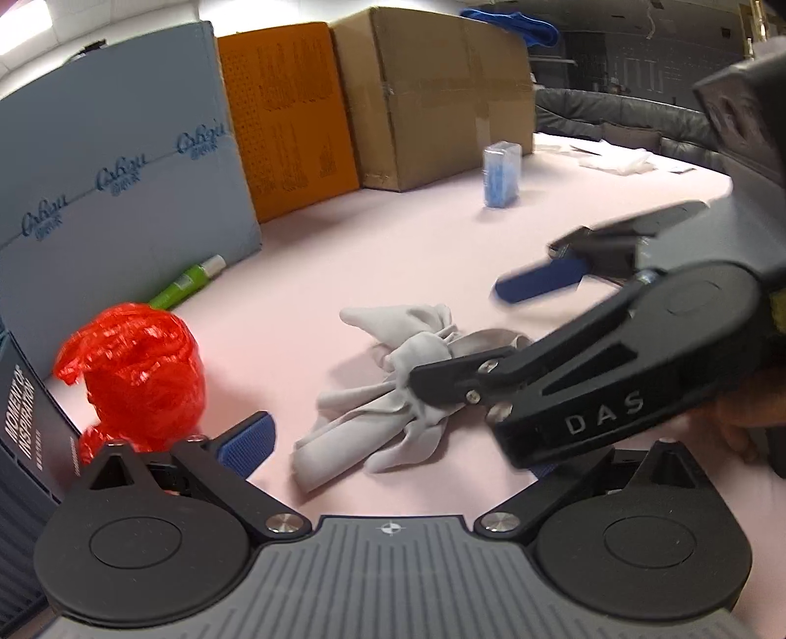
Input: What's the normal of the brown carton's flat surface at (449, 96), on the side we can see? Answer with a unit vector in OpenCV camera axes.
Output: x=0.66, y=0.34, z=-0.67
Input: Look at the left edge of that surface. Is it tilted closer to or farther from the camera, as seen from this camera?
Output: Closer to the camera.
